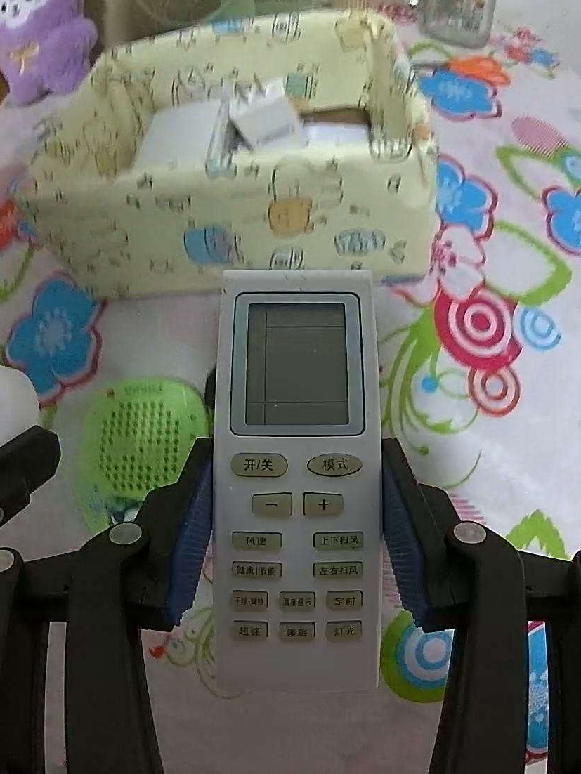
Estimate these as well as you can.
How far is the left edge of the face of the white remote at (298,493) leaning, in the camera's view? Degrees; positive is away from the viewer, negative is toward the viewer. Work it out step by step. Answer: Normal (right, down, forward): [-0.03, -0.22, -0.98]
Result: 0
